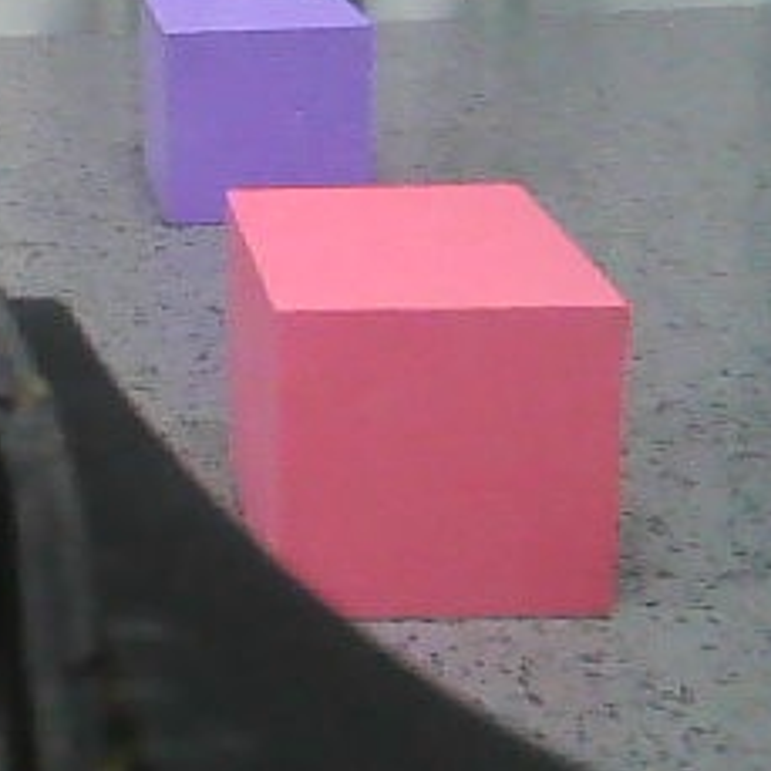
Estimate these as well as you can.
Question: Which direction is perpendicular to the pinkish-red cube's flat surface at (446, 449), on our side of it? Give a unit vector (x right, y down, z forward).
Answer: [0.19, 0.46, -0.87]

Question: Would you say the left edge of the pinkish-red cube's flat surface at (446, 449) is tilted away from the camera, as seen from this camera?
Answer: no

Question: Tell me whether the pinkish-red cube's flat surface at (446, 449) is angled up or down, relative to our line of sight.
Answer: down

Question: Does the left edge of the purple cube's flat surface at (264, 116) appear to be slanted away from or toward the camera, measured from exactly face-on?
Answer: toward

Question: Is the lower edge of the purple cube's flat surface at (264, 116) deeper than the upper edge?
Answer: yes

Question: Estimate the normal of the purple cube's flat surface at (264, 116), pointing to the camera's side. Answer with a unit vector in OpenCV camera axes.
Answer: [0.24, 0.46, -0.85]

